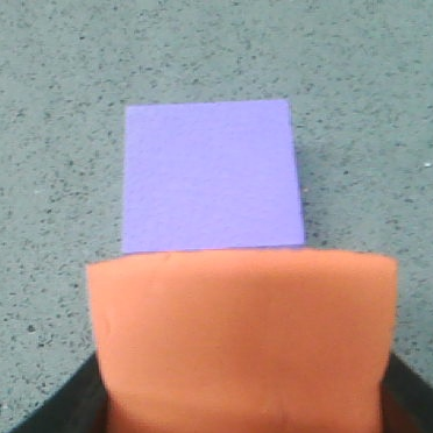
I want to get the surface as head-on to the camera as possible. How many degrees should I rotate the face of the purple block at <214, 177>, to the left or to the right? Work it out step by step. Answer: Normal (right, down, forward): x=-0.07, y=-0.50, z=-0.86
Result: turn it 5 deg right
